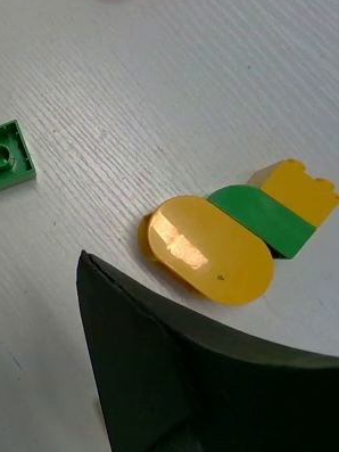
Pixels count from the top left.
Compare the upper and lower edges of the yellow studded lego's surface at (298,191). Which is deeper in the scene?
The upper edge.
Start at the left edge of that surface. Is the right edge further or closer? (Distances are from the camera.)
Further.
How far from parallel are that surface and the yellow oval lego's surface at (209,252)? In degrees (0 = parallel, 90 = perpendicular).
4°.
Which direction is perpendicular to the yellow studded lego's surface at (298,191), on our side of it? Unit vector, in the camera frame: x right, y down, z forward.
[0.26, -0.11, -0.96]
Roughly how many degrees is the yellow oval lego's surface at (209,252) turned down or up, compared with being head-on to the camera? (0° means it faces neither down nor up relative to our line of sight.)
Up by 1°.
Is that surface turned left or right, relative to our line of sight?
Right.
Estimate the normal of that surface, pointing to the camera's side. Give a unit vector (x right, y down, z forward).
[0.22, -0.07, -0.97]
